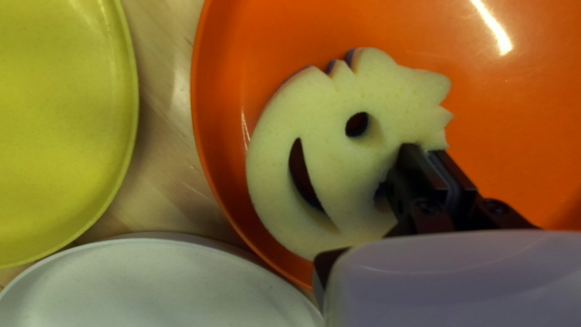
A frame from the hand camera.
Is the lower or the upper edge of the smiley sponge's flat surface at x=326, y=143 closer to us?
upper
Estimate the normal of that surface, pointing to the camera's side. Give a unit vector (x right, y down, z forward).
x=-0.03, y=0.30, z=-0.95
